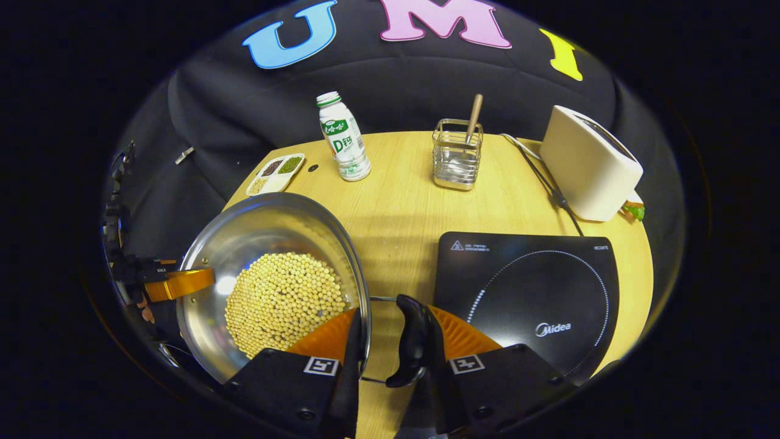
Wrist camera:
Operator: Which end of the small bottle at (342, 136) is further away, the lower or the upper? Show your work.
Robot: Ends: upper (326, 93); lower (359, 179)
Axis, lower to upper (right, down, forward): (-0.17, -0.62, -0.76)
Result: Lower.
